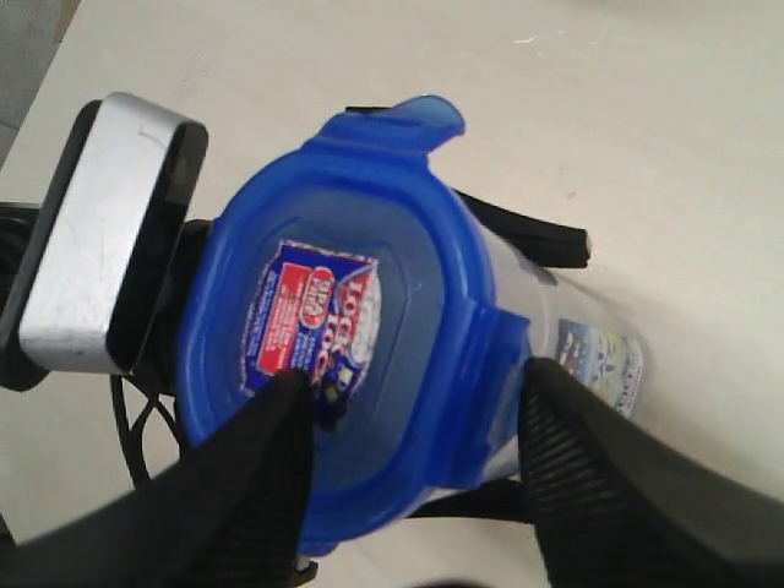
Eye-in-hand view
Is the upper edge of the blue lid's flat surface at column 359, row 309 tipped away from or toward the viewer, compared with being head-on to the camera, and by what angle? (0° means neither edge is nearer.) Away by 5°
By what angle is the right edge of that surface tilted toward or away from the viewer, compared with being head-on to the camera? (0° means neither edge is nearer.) Toward by 30°
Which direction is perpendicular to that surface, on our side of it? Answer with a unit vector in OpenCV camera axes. (-0.45, -0.09, -0.89)
